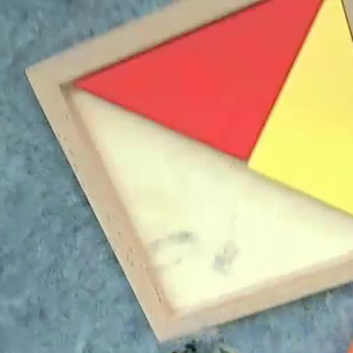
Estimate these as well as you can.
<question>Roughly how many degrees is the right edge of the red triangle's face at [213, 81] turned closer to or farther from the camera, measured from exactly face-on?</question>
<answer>6° closer to the camera.</answer>
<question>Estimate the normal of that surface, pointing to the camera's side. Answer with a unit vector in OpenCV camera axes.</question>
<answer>[-0.17, 0.19, -0.97]</answer>
